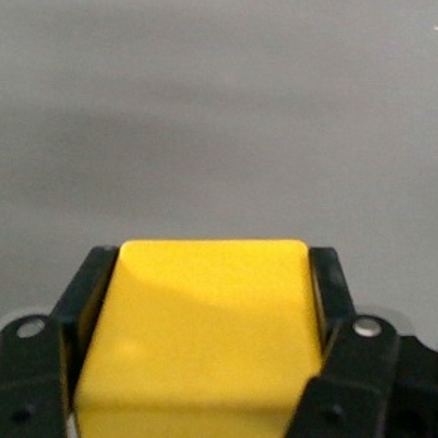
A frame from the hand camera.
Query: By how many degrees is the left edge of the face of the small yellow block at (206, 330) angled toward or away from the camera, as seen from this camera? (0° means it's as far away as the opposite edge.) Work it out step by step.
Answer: Normal (right, down, forward): (-0.01, -0.82, -0.58)
Result: Away by 2 degrees
